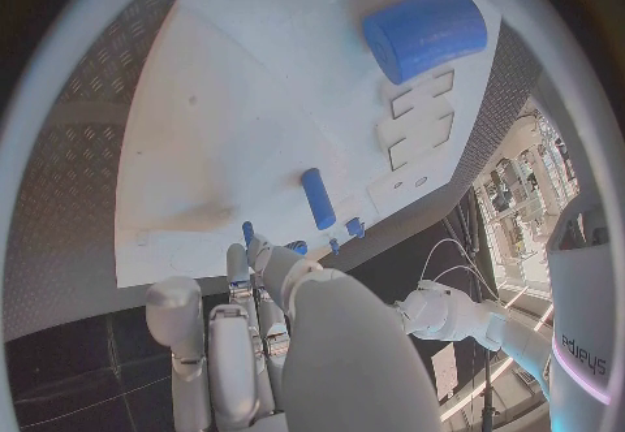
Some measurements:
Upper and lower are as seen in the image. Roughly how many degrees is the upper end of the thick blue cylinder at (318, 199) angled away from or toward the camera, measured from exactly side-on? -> 32 deg away.
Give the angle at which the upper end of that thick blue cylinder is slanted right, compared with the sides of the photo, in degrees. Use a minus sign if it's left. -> -21
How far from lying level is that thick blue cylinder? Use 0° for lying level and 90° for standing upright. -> 85 deg.
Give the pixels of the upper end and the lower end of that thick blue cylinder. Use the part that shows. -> (307, 170) and (328, 227)
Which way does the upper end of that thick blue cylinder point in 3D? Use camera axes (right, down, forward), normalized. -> (-0.34, -0.81, 0.47)
